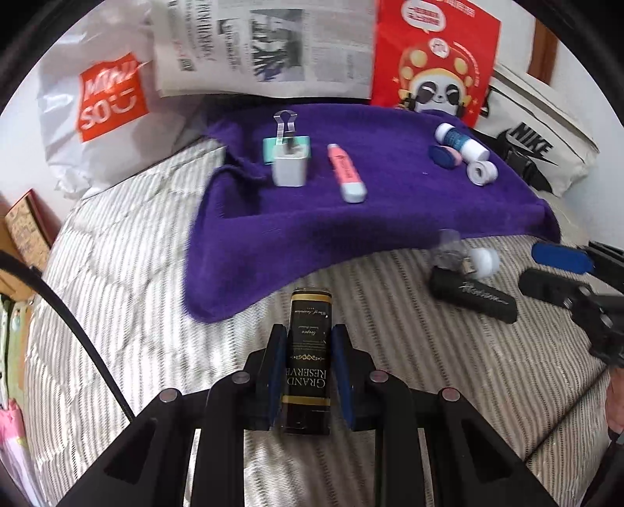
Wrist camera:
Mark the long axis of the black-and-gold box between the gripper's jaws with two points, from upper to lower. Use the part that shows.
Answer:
(312, 289) and (304, 434)
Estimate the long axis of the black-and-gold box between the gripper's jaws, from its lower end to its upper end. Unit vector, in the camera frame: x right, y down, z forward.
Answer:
[0.04, -0.85, 0.53]
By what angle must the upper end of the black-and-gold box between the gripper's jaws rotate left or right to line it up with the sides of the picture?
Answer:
Turn it left by 3 deg.
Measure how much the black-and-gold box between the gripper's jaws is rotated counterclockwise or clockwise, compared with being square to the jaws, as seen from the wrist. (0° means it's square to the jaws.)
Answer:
Clockwise by 4 deg.
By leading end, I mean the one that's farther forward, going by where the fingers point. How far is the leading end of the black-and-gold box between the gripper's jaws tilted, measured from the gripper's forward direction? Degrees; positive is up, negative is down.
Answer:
47
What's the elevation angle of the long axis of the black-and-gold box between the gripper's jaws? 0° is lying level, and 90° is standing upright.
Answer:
5 deg.
